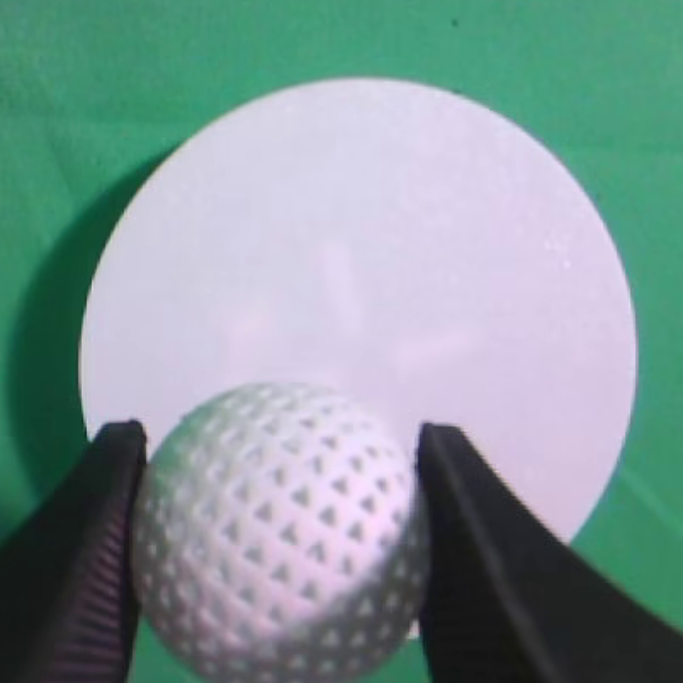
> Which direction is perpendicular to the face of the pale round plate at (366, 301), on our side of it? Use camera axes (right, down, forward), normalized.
(0.10, 0.12, -0.99)
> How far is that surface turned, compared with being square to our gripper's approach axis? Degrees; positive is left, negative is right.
-2
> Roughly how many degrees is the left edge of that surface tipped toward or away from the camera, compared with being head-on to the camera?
Toward the camera by 8°
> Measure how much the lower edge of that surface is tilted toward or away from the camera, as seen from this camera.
Away from the camera by 4°
